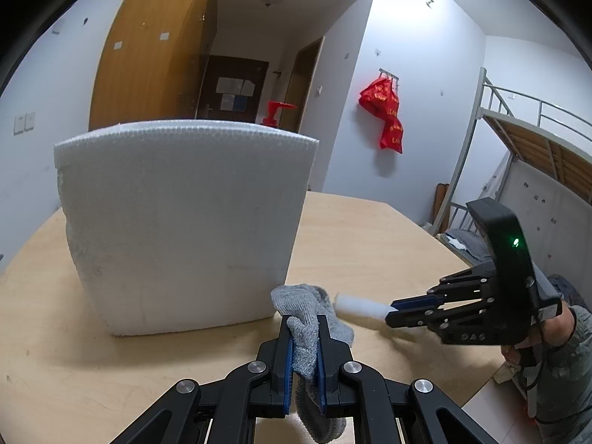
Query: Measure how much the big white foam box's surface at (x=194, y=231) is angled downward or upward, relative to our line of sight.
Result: Downward by 28°
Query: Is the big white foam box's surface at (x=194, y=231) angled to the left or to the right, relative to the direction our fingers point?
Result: To the right
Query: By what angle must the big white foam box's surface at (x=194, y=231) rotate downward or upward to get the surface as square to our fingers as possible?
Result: Turn it upward by 24°
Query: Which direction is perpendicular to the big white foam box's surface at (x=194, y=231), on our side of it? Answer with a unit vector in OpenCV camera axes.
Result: [0.41, 0.45, -0.80]
